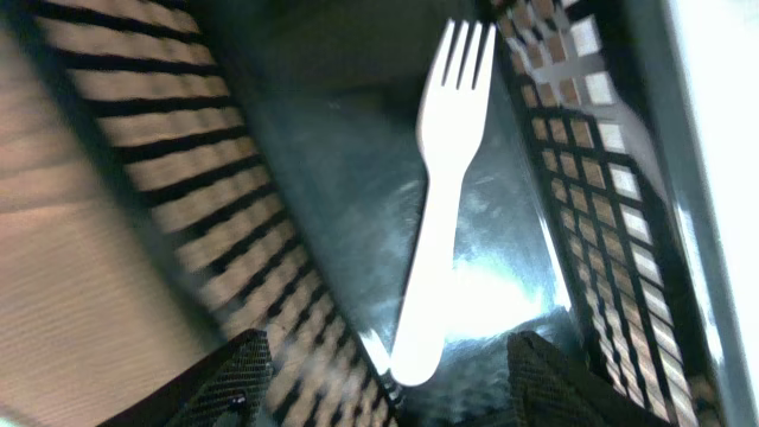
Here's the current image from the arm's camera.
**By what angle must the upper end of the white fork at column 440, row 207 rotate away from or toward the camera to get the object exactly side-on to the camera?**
Turn it 18° away from the camera.

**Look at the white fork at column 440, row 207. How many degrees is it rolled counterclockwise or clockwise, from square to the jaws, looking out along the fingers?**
4° clockwise.

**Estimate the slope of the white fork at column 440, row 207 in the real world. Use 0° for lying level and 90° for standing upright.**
1°.

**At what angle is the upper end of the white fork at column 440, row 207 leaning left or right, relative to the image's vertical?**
8° right.

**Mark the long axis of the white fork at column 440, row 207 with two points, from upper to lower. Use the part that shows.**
column 465, row 22 and column 416, row 387

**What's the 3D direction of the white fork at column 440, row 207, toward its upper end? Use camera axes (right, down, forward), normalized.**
(0.08, -0.95, -0.29)

